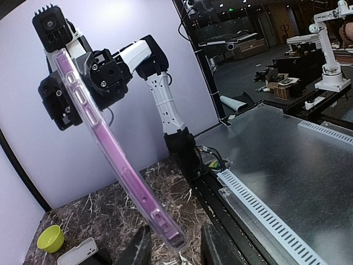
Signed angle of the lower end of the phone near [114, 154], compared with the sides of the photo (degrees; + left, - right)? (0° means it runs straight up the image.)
-32
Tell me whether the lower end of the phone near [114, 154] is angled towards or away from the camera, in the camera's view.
towards
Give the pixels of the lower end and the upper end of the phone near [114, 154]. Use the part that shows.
[183, 249] and [57, 50]
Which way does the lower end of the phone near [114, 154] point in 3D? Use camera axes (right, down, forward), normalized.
[0.58, 0.81, -0.12]
